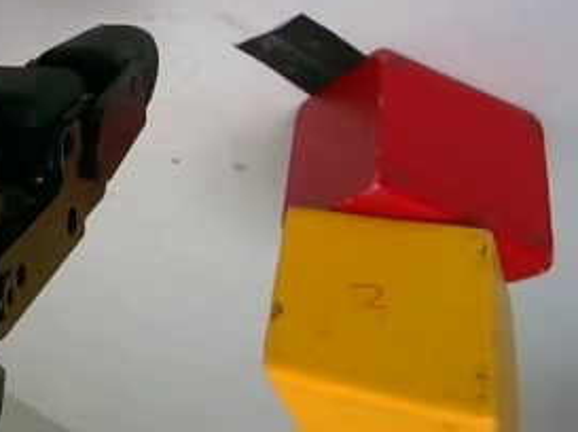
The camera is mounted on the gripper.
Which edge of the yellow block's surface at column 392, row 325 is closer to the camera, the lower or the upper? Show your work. Normal (right, down, forward): x=-0.25, y=-0.45, z=-0.85
Result: the lower edge
